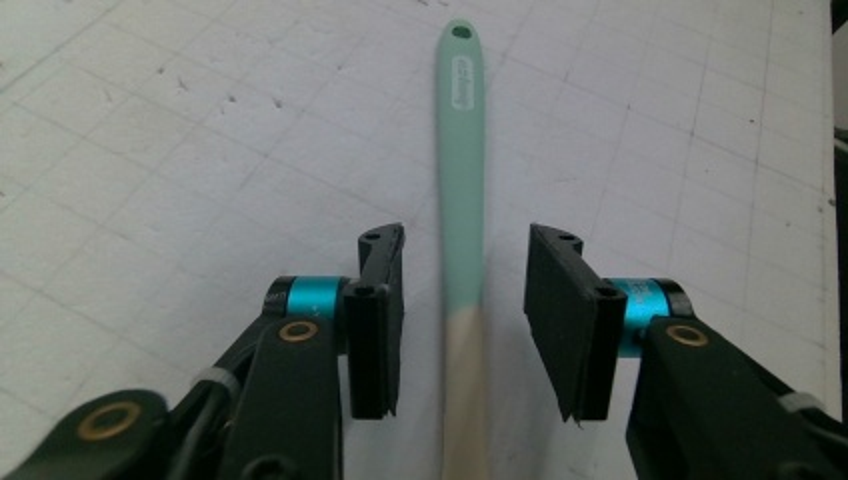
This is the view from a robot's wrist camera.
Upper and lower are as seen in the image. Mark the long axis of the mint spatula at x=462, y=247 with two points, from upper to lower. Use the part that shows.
x=460, y=18 and x=464, y=479
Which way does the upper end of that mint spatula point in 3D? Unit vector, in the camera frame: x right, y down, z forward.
(0.03, -0.91, 0.42)
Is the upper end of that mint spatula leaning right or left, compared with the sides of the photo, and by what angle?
1 degree left
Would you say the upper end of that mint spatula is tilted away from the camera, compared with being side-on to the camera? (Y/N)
Y
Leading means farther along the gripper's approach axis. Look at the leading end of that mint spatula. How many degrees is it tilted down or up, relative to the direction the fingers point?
48 degrees up
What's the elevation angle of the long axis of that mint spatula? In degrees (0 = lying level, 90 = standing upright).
2 degrees
